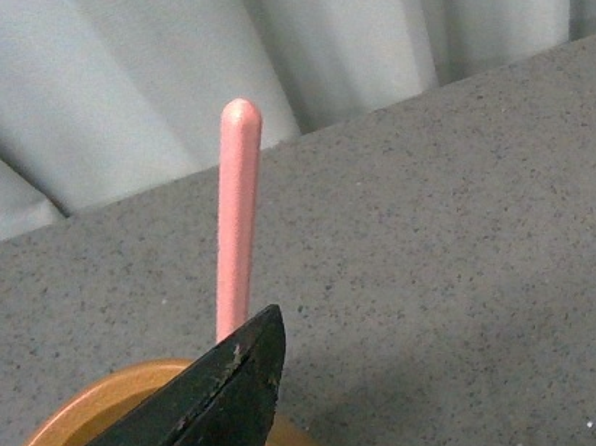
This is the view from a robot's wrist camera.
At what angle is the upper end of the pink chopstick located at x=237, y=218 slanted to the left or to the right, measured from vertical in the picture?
3 degrees to the right
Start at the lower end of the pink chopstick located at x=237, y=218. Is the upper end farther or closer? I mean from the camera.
closer
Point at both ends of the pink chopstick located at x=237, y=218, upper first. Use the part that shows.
x=244, y=99 and x=230, y=340
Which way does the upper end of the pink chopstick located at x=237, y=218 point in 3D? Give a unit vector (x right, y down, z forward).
(0.09, -0.85, -0.51)
